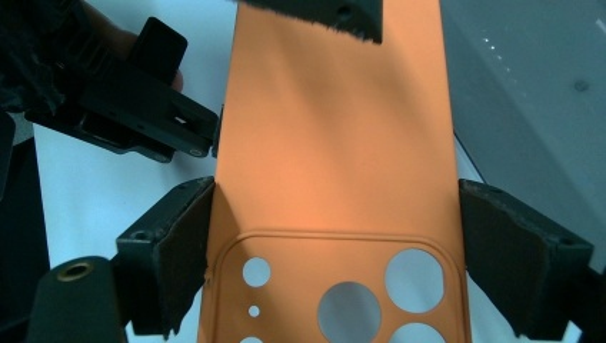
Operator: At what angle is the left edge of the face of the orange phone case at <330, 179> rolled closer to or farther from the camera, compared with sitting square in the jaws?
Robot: 2 degrees farther
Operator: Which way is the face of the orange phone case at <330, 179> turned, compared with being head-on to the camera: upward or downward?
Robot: Up
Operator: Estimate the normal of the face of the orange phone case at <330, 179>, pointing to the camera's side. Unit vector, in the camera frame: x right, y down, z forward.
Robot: [-0.03, -0.25, -0.97]
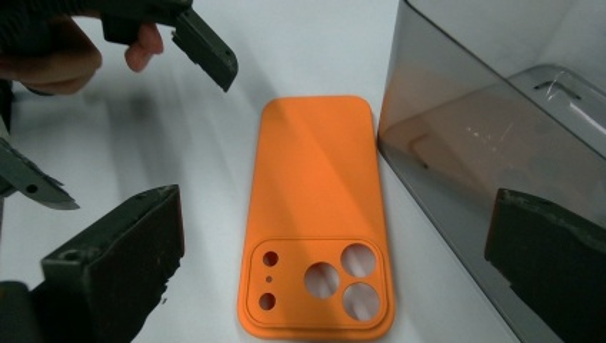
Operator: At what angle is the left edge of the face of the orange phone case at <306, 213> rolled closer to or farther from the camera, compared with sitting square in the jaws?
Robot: 5 degrees farther
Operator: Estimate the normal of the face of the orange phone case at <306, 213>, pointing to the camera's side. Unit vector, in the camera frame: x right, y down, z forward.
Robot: [-0.08, -0.56, -0.83]
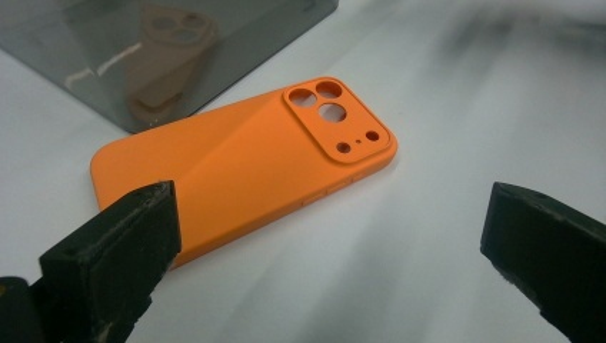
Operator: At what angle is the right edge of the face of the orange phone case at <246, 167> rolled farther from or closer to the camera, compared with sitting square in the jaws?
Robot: 5 degrees farther
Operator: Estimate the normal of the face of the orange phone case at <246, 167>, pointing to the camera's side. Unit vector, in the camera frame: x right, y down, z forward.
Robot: [0.08, -0.56, -0.82]
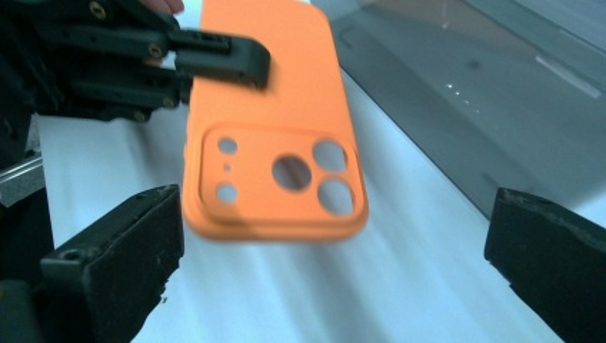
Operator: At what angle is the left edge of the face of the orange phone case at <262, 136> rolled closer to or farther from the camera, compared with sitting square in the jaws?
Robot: 13 degrees closer
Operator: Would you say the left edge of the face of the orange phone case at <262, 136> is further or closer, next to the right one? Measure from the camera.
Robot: Closer
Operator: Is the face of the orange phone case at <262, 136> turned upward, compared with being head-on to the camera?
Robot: Yes
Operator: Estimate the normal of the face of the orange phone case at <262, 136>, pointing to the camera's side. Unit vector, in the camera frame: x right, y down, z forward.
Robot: [0.24, -0.52, -0.82]
